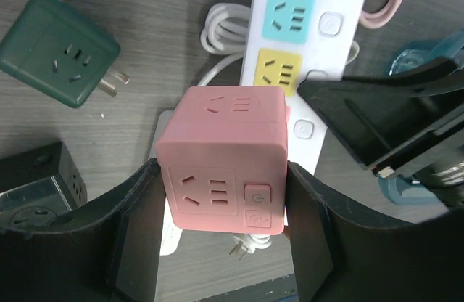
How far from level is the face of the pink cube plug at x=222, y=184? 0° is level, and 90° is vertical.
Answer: 34 degrees
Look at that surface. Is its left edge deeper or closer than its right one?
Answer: deeper
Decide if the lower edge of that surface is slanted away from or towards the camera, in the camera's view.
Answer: away
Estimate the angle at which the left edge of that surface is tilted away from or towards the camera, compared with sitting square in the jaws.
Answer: away by 9 degrees
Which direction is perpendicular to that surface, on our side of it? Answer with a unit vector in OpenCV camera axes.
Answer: x=-0.14, y=0.56, z=-0.82
